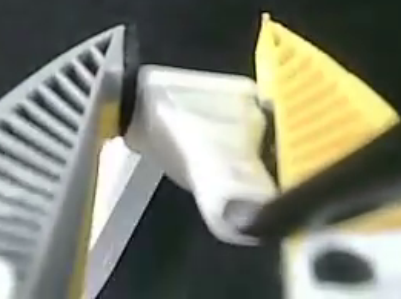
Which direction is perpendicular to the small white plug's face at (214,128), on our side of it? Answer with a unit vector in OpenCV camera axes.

x=0.06, y=-0.79, z=-0.61

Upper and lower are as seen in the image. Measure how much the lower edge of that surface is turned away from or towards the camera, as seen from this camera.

54 degrees towards.

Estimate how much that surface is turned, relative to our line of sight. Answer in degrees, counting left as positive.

-6

